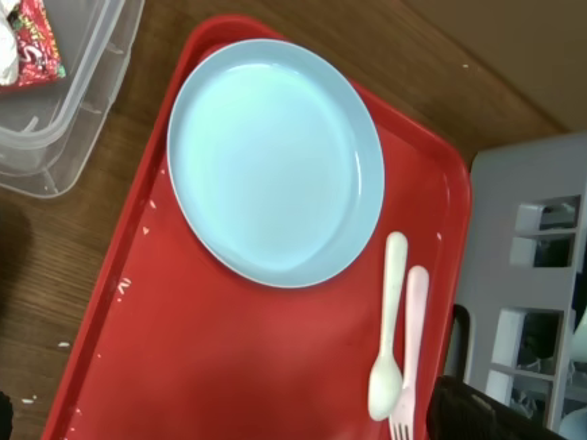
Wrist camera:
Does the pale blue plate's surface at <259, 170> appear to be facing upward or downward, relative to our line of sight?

Up

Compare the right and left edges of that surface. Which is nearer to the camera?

Left

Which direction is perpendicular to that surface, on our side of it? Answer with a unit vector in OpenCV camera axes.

(0.54, -0.12, -0.83)

